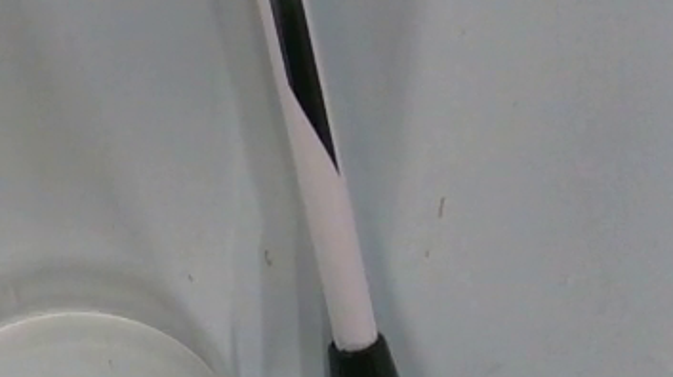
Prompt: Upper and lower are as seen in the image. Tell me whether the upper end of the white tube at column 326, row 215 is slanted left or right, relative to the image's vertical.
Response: left

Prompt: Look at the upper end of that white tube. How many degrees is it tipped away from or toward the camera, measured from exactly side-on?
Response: toward the camera by 17 deg

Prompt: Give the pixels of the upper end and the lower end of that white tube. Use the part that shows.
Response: column 288, row 79 and column 364, row 347

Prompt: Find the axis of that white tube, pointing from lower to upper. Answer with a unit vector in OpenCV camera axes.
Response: [-0.27, -0.92, -0.27]

